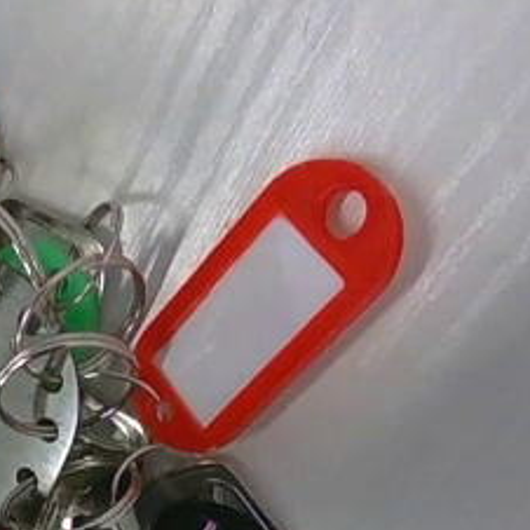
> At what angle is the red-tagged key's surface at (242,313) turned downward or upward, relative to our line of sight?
Down by 15°.
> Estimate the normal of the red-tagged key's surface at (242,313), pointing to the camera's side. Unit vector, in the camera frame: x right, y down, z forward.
(-0.20, 0.20, -0.96)
